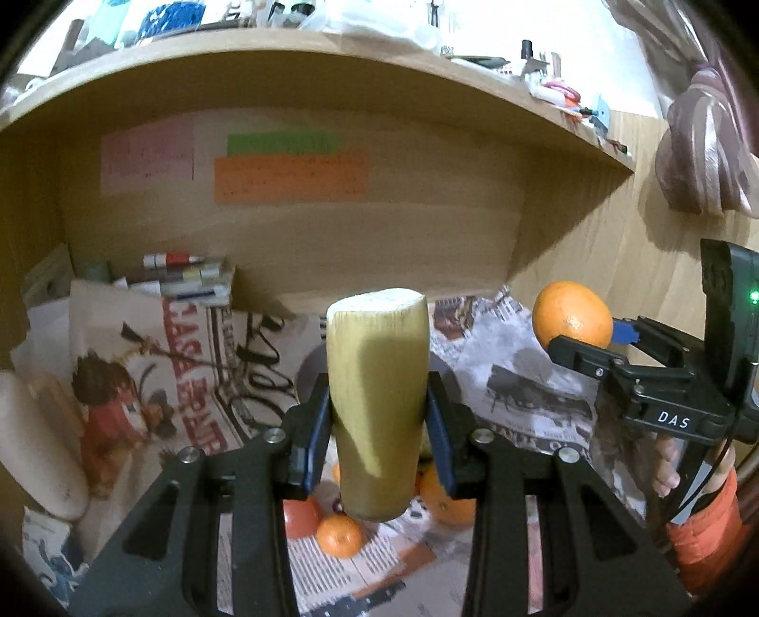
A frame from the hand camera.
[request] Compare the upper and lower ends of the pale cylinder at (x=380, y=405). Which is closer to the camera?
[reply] upper
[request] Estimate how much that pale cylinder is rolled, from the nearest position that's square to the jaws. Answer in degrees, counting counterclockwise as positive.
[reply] 1
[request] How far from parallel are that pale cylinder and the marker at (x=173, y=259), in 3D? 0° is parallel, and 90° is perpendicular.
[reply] 88°
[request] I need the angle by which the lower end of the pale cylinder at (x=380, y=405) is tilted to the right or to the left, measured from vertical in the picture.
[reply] 1° right
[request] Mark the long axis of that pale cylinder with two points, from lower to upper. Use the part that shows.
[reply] (x=381, y=520) and (x=379, y=289)
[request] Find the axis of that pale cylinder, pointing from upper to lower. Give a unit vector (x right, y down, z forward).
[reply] x=0.01, y=0.99, z=0.15
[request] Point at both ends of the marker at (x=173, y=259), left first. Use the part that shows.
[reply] (x=143, y=261) and (x=203, y=258)
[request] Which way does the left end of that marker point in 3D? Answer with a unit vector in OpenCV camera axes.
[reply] x=-0.92, y=0.03, z=-0.39
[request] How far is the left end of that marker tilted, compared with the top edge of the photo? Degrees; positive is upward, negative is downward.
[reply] -3
